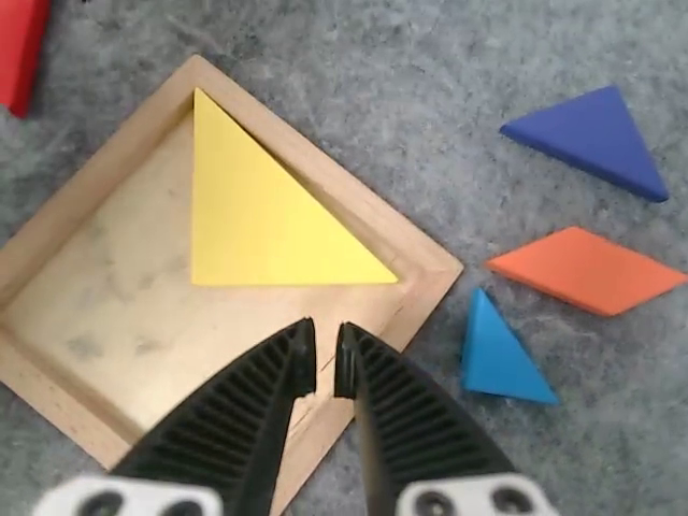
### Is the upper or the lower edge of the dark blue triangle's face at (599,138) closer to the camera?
the lower edge

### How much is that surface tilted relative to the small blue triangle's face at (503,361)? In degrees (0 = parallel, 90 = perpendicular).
2°

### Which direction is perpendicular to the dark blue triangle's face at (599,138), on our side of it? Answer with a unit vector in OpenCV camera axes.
x=0.05, y=-0.13, z=-0.99

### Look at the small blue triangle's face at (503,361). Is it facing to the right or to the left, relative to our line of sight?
to the right

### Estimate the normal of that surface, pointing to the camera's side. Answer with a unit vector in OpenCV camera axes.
x=0.07, y=-0.11, z=-0.99

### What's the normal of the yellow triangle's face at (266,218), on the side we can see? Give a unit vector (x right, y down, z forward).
x=0.06, y=-0.14, z=-0.99

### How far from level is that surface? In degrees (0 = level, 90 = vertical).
2°

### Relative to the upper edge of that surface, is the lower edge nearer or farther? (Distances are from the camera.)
nearer

